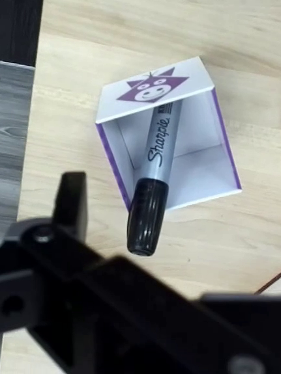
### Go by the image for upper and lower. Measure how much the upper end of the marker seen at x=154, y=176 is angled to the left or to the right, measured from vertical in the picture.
10 degrees right

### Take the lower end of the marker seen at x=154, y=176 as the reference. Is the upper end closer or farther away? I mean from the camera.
farther away

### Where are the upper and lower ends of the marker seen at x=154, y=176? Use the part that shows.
x=168, y=98 and x=140, y=255

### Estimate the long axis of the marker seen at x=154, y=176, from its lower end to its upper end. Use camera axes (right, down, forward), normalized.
[0.17, -0.92, 0.34]

